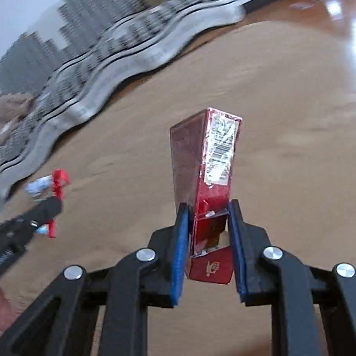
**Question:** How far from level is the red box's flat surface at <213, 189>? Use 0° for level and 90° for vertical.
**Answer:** 57°

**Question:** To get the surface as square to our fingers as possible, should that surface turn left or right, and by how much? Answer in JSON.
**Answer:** {"turn": "left", "degrees": 19}

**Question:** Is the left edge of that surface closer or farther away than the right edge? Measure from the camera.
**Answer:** closer

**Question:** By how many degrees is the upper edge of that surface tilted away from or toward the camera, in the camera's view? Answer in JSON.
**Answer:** {"direction": "toward", "degrees": 5}

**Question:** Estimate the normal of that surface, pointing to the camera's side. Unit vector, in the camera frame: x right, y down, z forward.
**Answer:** x=0.19, y=0.04, z=-0.98

